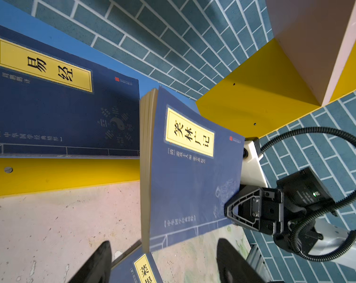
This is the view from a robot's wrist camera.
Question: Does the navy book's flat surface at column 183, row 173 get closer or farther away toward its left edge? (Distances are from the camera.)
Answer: Closer

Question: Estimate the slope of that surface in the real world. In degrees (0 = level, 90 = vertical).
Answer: 24 deg

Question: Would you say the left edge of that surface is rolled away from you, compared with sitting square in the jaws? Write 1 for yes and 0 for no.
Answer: 0

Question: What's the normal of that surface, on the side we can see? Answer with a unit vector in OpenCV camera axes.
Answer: (0.75, -0.09, -0.65)

